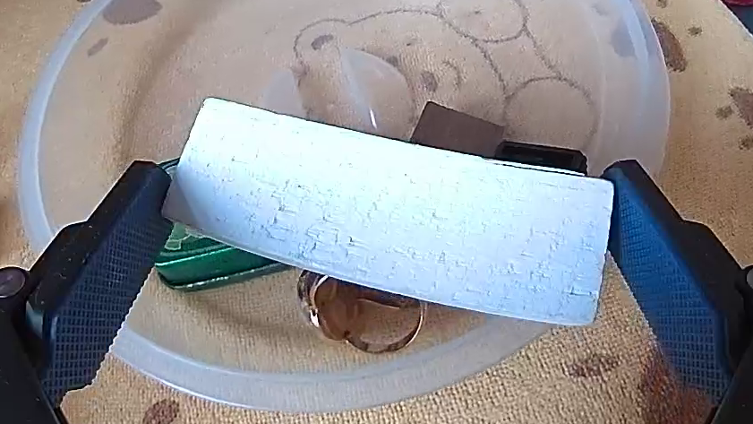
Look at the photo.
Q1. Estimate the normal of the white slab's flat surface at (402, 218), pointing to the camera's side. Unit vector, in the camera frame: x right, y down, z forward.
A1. (-0.14, -0.13, -0.98)

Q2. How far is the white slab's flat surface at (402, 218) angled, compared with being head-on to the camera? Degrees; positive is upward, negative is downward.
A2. 7

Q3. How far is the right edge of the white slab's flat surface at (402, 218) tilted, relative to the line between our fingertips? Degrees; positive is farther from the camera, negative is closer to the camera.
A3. -7

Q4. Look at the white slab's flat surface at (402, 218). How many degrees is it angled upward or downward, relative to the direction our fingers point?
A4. upward by 43°

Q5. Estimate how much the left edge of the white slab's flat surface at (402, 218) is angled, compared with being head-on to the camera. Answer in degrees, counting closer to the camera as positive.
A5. -6

